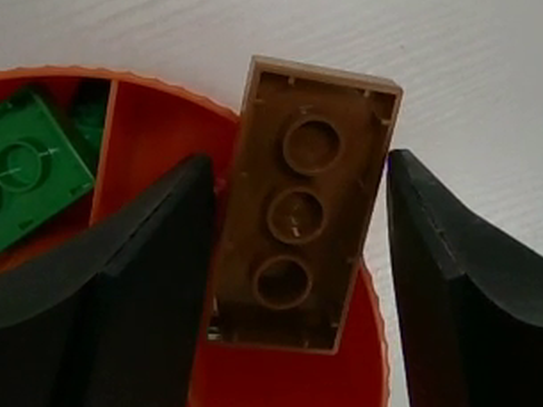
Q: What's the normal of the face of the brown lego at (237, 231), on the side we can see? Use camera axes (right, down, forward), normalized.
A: x=0.06, y=0.37, z=-0.93
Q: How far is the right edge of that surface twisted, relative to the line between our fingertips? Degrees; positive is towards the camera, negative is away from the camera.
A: -8
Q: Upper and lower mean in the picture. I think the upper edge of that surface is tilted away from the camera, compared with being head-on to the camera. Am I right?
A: No
